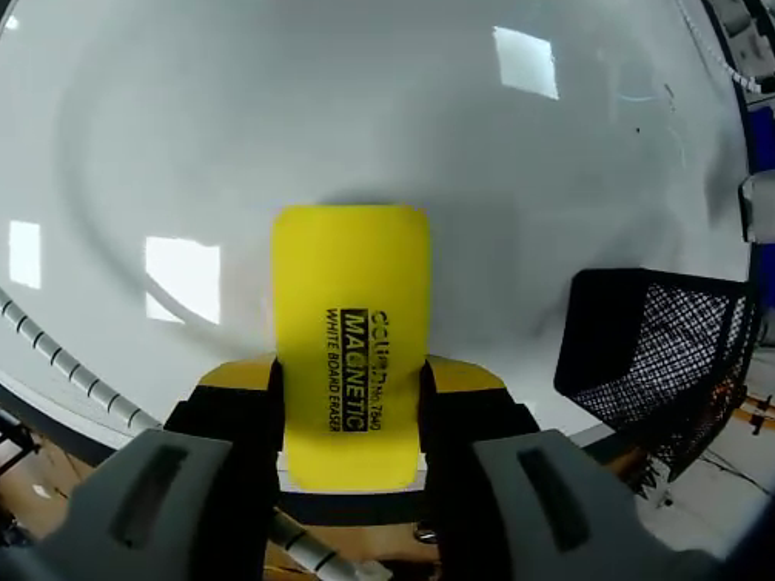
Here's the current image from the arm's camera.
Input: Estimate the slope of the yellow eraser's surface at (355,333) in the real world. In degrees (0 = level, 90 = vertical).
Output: 5°
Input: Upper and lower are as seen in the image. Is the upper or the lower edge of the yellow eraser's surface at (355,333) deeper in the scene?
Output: The lower edge
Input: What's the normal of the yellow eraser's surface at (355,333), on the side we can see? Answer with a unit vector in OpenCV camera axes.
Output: [0.14, 0.12, -0.98]
